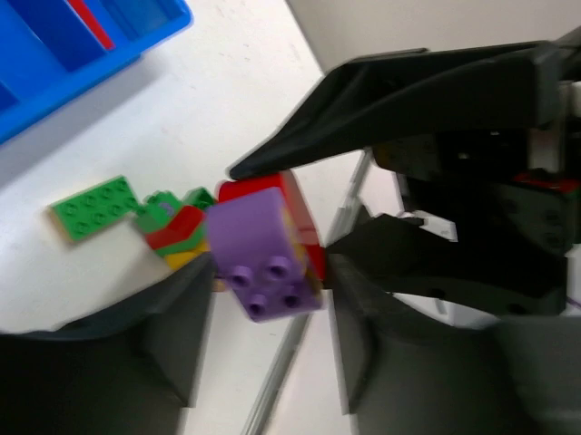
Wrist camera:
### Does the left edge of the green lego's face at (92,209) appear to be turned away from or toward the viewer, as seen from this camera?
Toward.

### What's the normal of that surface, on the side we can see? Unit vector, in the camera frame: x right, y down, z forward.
x=0.79, y=-0.12, z=-0.61

